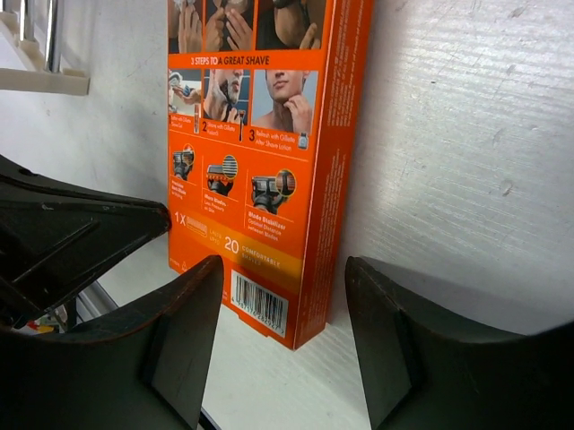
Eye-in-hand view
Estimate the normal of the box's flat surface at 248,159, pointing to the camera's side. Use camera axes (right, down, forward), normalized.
[-0.65, 0.16, -0.74]
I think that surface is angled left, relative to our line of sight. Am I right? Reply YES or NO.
YES
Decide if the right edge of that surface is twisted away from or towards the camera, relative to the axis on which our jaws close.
towards
